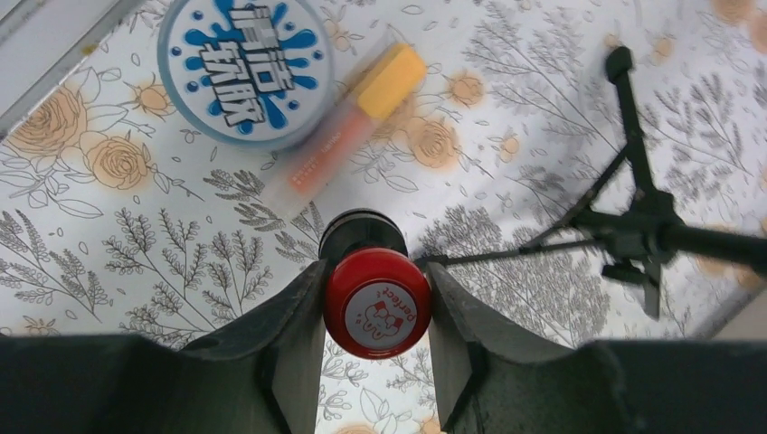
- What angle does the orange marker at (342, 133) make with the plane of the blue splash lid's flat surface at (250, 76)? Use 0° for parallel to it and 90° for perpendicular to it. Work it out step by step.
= Ends: lower (272, 210); upper (416, 54)
Axis, upper to lower (right, down, forward): (-0.67, 0.74, -0.05)
Other normal: (0.20, 0.11, -0.97)
Result: 0°.
